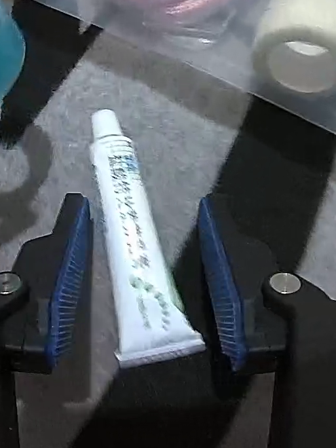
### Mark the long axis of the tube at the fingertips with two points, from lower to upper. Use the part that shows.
(161, 361) and (102, 110)

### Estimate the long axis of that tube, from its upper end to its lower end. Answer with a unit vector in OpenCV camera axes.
x=0.25, y=0.84, z=-0.48

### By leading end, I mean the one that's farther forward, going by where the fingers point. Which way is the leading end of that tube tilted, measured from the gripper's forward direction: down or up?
Up.

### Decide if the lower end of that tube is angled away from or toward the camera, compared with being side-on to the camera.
Toward the camera.

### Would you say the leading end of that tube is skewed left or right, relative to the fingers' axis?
Left.

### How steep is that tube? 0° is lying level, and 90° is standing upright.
9 degrees.

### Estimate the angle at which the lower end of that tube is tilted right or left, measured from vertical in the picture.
Right by 13 degrees.

